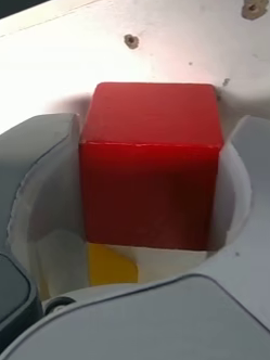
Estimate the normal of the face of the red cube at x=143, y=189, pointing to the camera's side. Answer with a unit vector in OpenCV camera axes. [-0.06, 0.55, -0.83]
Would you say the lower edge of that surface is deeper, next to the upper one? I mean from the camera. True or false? true
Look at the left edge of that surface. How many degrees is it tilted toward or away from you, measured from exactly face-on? away by 3°
